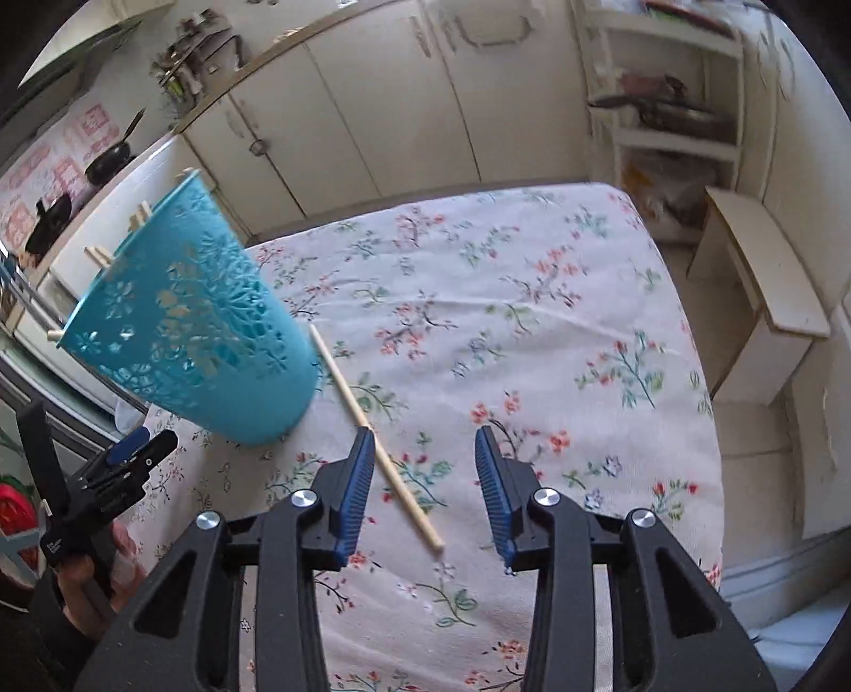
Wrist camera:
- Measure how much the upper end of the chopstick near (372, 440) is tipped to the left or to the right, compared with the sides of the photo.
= Left by 30 degrees.
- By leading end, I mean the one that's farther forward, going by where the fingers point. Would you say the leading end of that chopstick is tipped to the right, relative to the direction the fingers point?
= No.
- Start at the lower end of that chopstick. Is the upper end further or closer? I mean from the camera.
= Further.
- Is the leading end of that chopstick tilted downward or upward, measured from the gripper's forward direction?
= Up.
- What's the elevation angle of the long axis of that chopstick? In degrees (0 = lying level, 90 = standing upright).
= 1 degree.
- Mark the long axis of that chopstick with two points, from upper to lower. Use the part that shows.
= (311, 323) and (441, 551)
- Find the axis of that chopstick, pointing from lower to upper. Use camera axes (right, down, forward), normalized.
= (-0.51, -0.59, 0.63)
